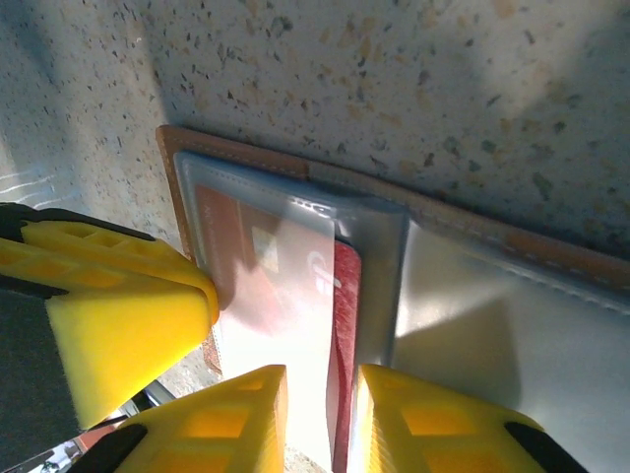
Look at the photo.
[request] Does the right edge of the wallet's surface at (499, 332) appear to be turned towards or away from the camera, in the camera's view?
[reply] towards the camera
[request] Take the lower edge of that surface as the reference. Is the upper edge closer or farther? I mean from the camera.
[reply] closer
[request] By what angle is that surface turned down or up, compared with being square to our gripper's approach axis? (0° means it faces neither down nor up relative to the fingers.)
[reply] down by 1 deg
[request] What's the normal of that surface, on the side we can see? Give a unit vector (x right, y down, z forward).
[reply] (-0.65, 0.35, -0.68)
